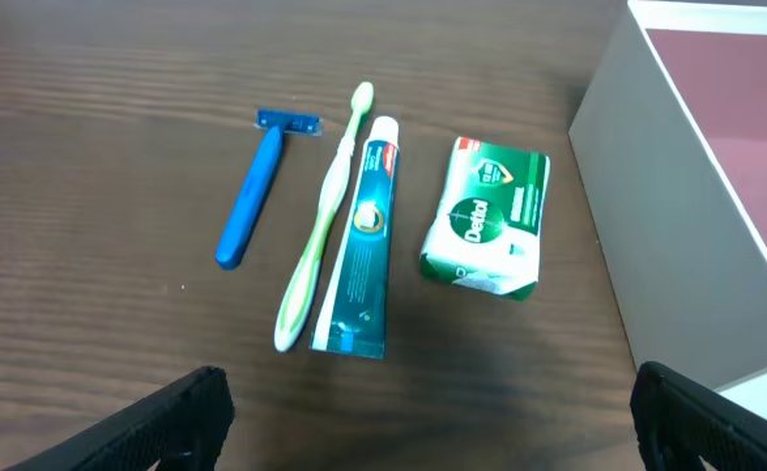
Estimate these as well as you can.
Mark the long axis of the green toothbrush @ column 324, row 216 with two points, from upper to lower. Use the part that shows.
column 367, row 81 and column 282, row 352
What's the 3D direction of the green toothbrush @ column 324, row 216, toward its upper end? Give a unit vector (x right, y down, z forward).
x=0.18, y=-0.83, z=0.53
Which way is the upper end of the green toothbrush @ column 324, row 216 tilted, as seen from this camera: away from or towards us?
away
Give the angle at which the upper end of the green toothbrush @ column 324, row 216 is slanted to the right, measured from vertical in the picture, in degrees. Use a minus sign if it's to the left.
18
